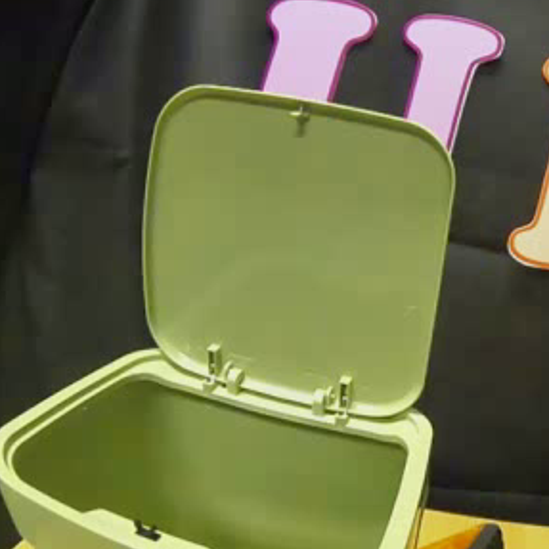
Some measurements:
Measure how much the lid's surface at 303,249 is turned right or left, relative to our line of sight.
Left by 20 degrees
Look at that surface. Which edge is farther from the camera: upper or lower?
The lower edge
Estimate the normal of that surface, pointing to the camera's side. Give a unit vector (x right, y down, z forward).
x=-0.36, y=0.33, z=-0.87
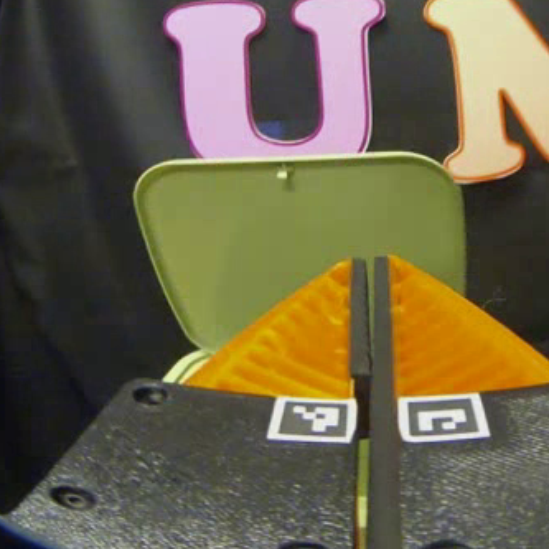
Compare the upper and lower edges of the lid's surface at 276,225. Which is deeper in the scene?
The lower edge
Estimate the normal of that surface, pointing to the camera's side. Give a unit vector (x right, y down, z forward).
x=-0.14, y=0.56, z=-0.82
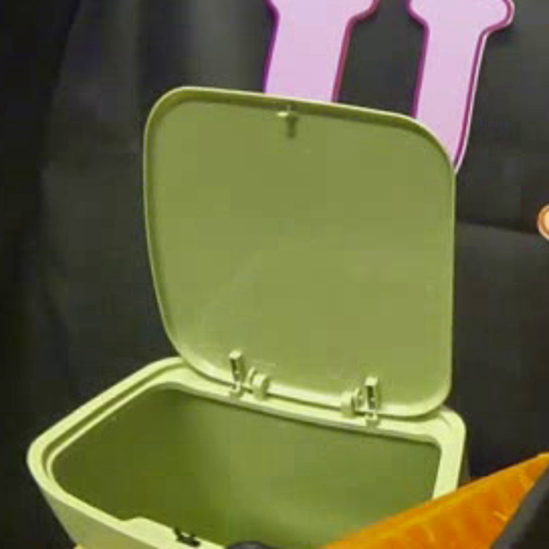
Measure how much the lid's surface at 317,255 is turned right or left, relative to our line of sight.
Left by 21 degrees
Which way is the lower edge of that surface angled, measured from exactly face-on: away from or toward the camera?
Away from the camera
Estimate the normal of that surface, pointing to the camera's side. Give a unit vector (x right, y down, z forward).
x=-0.39, y=0.39, z=-0.83
